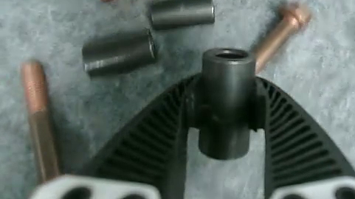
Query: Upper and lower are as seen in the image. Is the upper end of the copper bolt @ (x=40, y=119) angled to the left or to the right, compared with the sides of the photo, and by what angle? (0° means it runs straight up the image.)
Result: to the left by 9 degrees
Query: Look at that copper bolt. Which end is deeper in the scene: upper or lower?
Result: the upper end
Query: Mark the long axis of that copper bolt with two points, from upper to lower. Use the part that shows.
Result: (x=31, y=60) and (x=50, y=180)
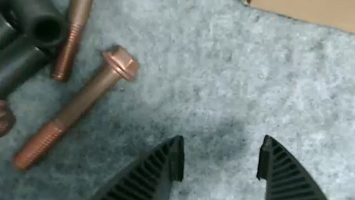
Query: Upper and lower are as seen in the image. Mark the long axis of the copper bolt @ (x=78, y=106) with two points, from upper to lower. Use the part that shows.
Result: (x=130, y=54) and (x=17, y=168)
